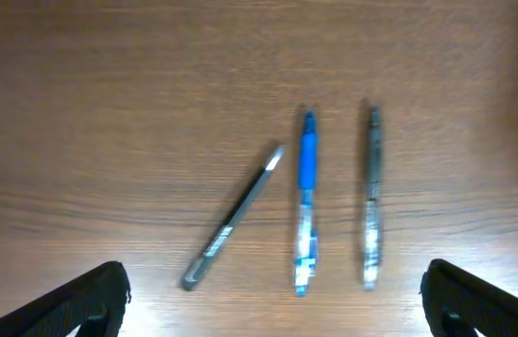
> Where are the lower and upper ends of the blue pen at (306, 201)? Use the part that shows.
(304, 296) and (308, 110)
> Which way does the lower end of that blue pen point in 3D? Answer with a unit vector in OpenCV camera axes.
x=0.01, y=0.98, z=0.20
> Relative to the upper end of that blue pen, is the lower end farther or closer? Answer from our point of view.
farther
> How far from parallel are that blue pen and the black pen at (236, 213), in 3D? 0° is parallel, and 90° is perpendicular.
34°
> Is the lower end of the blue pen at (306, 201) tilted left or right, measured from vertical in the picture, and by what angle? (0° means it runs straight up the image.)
1° left
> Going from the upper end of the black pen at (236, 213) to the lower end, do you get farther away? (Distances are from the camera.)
yes
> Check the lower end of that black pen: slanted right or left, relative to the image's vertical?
left
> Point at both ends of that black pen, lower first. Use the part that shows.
(185, 289) and (283, 145)
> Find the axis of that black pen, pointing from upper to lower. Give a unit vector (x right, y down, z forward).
x=-0.55, y=0.82, z=0.15
